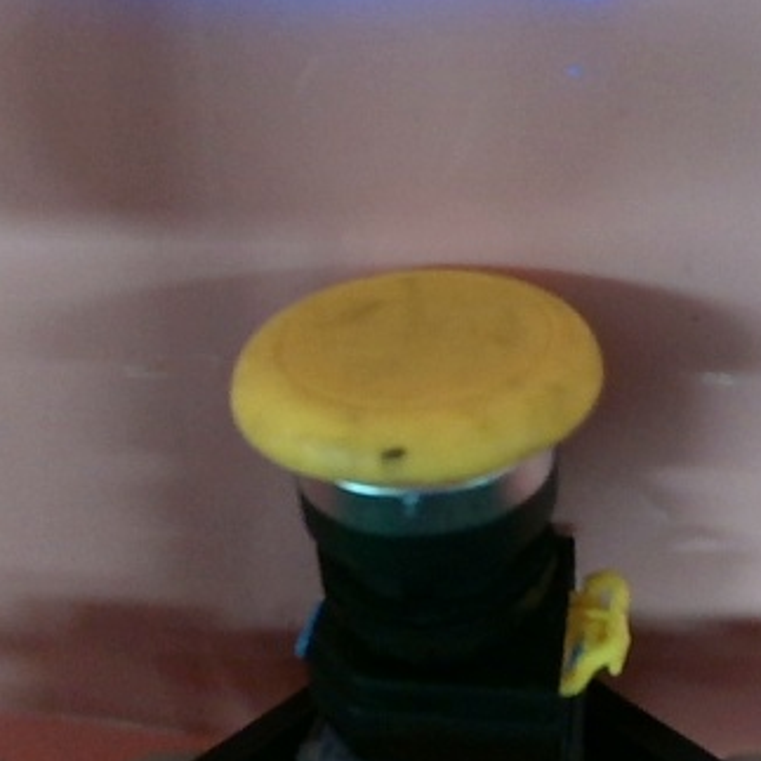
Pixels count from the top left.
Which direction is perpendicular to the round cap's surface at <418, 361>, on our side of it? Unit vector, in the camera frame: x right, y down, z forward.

(-0.11, -0.79, -0.60)

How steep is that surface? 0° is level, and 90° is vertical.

79°

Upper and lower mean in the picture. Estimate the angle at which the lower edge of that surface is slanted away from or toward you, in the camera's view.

Toward by 54°

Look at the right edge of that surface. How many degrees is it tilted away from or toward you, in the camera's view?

Toward by 9°

